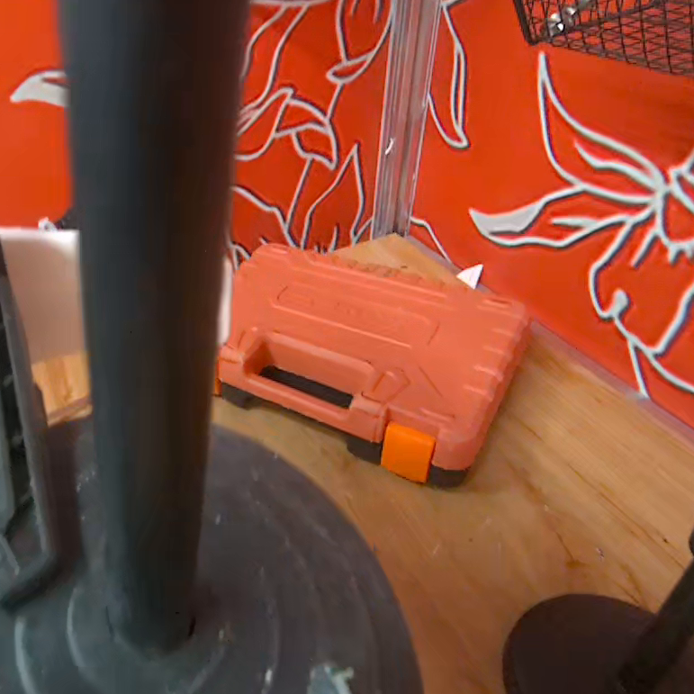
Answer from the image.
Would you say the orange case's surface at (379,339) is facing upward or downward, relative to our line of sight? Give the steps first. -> Normal (right, down, forward): (0.06, -0.80, -0.60)
Result: Up.
